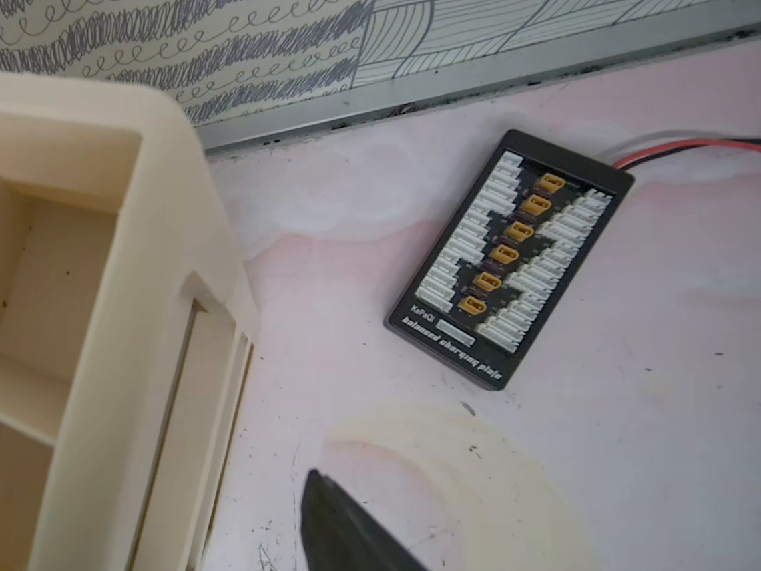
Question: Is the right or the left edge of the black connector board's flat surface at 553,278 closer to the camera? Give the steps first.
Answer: Normal (right, down, forward): (0.21, -0.18, -0.96)
Result: Left

